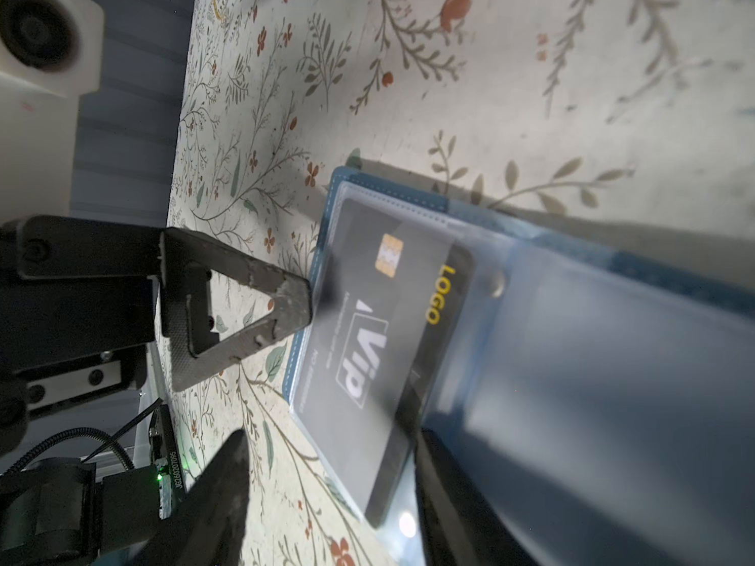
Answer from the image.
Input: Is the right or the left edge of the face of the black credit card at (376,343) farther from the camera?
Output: The left edge
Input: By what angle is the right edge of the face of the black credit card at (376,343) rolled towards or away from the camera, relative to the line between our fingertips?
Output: 55 degrees towards the camera
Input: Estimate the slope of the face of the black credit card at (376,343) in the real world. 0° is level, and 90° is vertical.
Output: 1 degree
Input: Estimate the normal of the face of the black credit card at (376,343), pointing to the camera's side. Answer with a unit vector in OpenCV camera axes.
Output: [-0.73, -0.01, -0.68]
